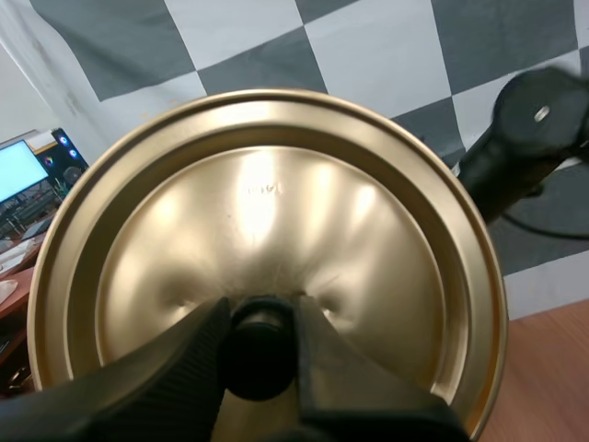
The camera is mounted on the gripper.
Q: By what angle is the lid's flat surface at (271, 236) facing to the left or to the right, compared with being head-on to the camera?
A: To the left by 4 degrees
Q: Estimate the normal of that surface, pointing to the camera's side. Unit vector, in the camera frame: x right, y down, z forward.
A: (-0.01, -0.02, -1.00)
